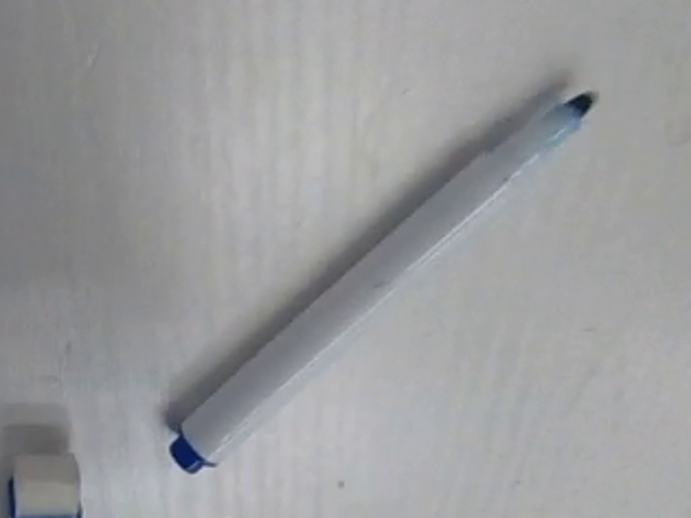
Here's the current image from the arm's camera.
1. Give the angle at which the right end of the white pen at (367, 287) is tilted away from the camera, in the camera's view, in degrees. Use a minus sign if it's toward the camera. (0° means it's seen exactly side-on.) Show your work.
Ends: right (586, 87); left (176, 461)
Axis, left to right (right, down, forward): (0.72, -0.68, -0.15)
Result: -10
